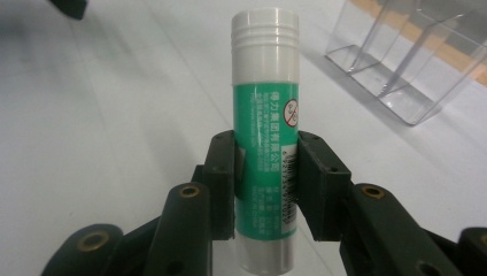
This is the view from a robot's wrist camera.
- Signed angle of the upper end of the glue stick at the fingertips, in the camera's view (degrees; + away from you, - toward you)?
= -8
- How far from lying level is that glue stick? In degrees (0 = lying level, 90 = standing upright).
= 43 degrees
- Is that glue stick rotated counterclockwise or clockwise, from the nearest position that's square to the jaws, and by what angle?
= 0 degrees
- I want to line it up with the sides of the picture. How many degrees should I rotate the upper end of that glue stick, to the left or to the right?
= turn it 1 degree left
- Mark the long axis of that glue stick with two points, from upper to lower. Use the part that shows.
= (265, 8) and (262, 274)
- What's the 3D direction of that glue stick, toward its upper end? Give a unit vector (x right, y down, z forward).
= (0.00, -1.00, -0.09)
